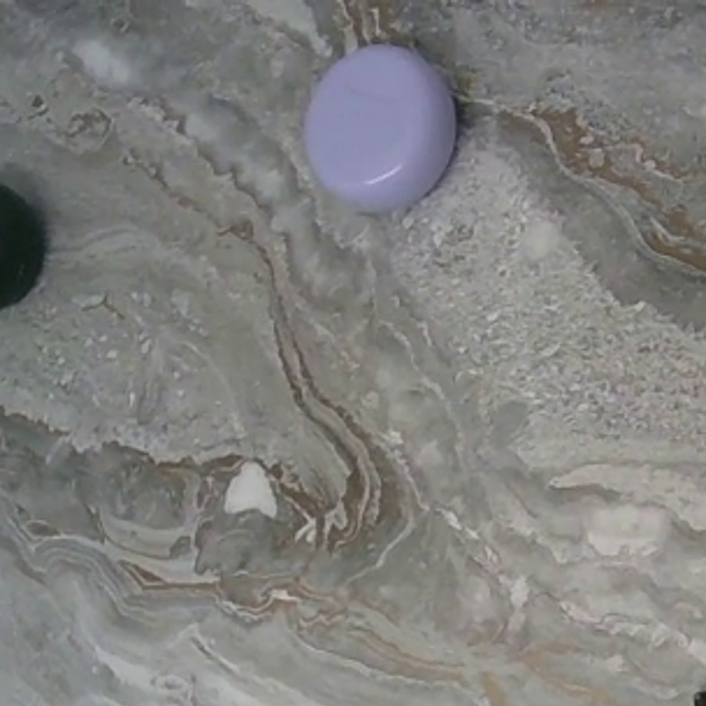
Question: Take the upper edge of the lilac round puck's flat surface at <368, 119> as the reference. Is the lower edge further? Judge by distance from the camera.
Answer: no

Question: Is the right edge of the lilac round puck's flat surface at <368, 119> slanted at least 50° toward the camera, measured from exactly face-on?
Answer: no

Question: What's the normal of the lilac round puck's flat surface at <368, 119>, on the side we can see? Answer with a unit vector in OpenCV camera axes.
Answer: x=-0.58, y=-0.22, z=-0.78

